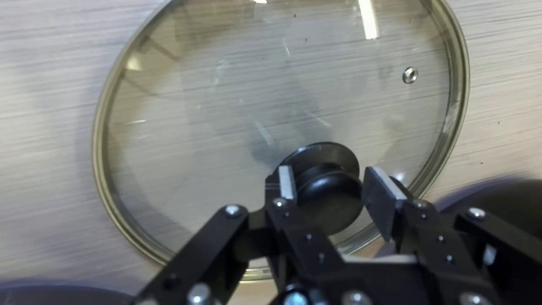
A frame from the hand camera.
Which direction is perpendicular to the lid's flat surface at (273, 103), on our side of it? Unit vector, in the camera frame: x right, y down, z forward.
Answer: (0.26, 0.53, -0.81)
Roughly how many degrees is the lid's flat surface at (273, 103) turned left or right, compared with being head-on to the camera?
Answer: 17 degrees right
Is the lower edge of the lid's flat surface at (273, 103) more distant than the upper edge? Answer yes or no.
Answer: yes
